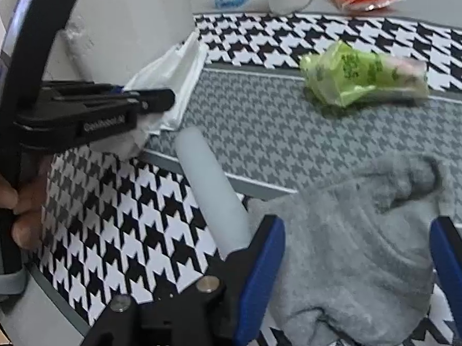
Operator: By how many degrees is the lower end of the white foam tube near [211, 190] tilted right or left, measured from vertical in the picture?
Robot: 25 degrees right
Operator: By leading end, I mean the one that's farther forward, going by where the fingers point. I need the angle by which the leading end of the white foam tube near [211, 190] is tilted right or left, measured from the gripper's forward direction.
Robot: 41 degrees left
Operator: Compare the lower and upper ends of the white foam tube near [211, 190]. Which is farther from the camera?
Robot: the upper end
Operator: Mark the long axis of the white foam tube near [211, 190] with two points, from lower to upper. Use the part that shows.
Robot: [242, 250] and [184, 129]
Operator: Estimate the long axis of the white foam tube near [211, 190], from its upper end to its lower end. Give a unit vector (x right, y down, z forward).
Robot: x=0.35, y=0.62, z=-0.70
